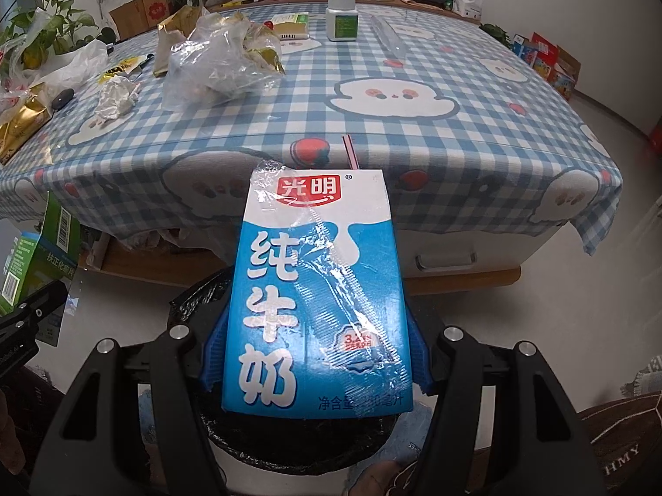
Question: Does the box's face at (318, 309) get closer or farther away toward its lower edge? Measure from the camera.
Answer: closer

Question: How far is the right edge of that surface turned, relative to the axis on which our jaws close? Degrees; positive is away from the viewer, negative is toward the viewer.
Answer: 0

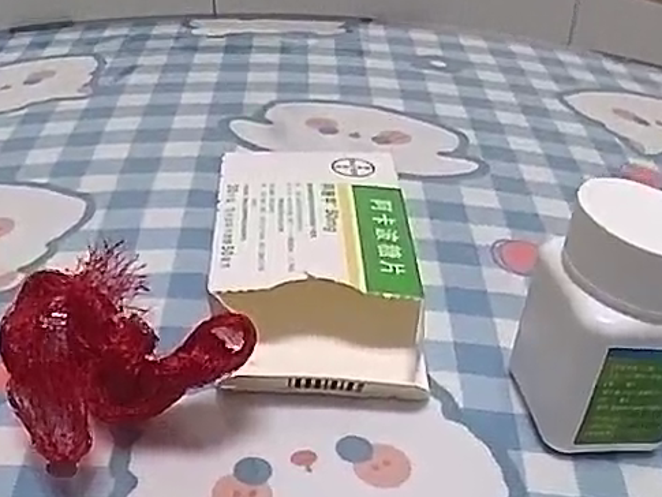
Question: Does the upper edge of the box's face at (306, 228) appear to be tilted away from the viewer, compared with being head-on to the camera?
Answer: yes

